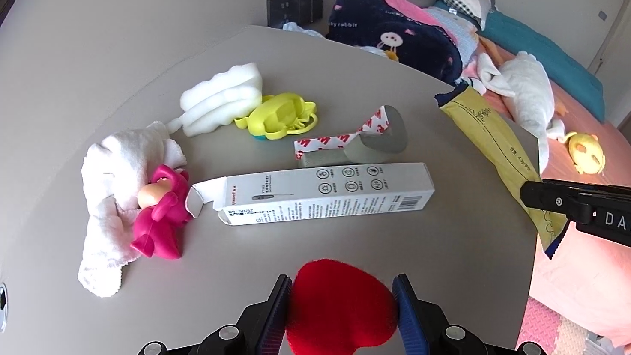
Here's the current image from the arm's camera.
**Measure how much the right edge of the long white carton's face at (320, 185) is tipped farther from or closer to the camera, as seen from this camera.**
Farther by 2 deg

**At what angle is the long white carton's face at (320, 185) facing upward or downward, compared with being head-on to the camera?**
Up by 37 deg

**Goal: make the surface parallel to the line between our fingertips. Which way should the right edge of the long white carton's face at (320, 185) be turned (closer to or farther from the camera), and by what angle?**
Turn it closer to the camera by 5 deg

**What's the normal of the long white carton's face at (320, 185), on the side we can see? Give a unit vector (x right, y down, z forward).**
[0.01, -0.62, -0.78]

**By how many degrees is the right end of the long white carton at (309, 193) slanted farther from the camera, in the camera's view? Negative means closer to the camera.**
3

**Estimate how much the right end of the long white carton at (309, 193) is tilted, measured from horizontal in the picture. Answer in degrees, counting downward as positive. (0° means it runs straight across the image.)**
-4

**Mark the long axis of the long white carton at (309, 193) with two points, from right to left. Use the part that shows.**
(433, 186) and (186, 205)

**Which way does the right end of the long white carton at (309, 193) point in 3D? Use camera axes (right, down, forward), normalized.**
[1.00, -0.07, 0.07]

